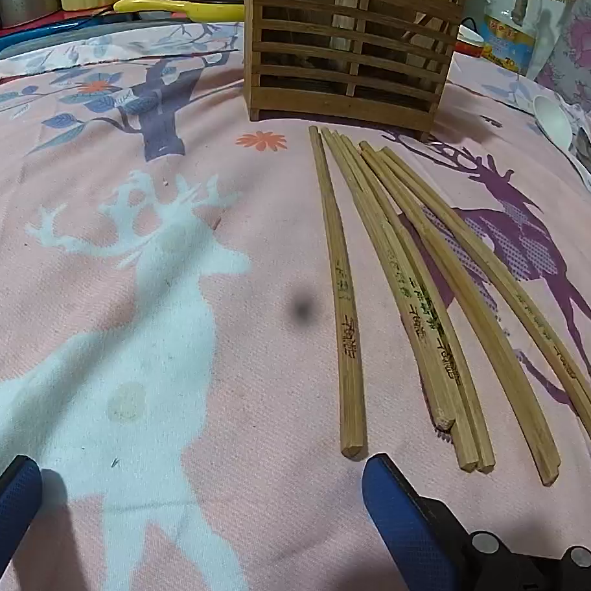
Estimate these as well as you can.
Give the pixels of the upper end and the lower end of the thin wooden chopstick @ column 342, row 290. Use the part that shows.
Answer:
column 312, row 125 and column 355, row 457
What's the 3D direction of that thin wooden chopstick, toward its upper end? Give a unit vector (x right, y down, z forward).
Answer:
[-0.02, -0.75, 0.66]
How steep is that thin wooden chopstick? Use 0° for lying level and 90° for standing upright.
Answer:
1 deg
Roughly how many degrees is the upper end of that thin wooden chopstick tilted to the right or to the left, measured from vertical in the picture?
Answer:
left by 7 deg
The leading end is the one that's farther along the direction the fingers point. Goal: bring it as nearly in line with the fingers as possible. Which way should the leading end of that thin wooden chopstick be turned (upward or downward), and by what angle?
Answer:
turn it down by 42 deg
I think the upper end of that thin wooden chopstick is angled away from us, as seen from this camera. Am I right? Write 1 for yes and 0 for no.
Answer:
1
